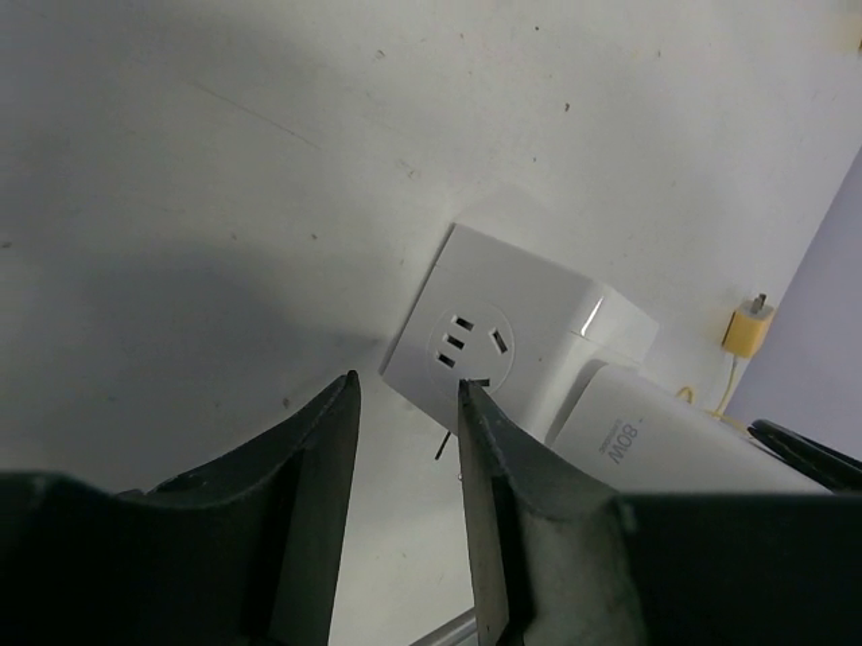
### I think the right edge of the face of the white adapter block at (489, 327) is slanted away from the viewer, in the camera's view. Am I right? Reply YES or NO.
NO

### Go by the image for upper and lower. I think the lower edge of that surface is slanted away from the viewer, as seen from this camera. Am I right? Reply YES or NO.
NO

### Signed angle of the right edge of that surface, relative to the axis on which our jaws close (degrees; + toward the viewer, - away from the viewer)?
34

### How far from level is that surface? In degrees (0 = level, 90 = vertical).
88°

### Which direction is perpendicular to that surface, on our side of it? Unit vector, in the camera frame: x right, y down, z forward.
[-0.56, -0.20, -0.80]

